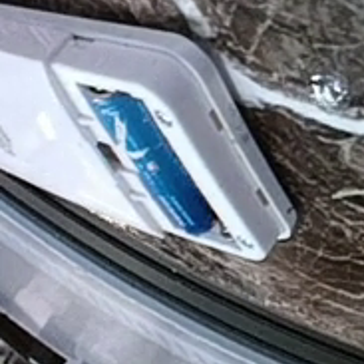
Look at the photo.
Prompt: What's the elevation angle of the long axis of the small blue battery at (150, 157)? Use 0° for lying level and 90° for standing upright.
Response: 1 degree

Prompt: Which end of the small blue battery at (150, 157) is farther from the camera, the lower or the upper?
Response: Lower

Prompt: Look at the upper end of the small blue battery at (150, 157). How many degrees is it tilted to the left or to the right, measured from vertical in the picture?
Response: 34 degrees left

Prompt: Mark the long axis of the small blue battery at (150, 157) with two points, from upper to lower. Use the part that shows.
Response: (100, 77) and (204, 233)

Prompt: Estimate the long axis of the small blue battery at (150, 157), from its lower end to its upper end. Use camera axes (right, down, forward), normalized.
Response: (-0.44, -0.64, -0.63)

